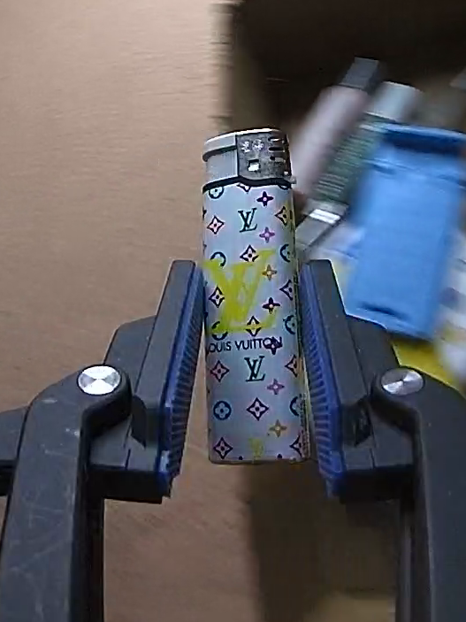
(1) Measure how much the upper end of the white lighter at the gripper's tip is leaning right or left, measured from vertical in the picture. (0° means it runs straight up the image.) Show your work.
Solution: Ends: upper (247, 129); lower (259, 464)
Result: 2 deg left
